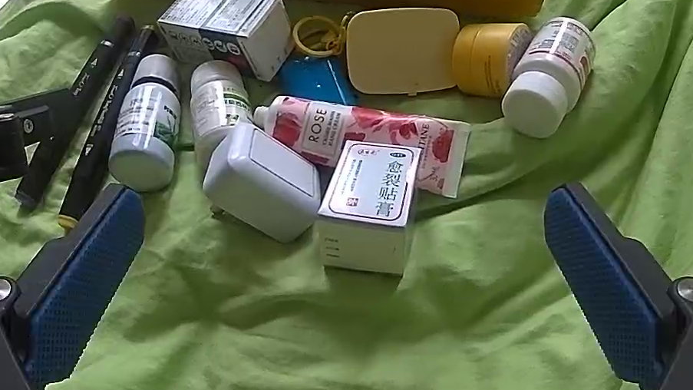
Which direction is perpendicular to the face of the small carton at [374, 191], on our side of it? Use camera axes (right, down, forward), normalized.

(-0.05, -0.67, -0.74)

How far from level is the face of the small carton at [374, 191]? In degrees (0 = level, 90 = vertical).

18°

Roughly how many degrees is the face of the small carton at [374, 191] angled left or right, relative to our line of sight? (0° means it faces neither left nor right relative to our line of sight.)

1° left

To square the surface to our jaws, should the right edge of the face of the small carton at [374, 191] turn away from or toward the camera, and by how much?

Turn it 4° away from the camera

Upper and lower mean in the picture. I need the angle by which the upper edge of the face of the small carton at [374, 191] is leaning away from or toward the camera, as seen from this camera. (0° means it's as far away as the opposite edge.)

43° away from the camera

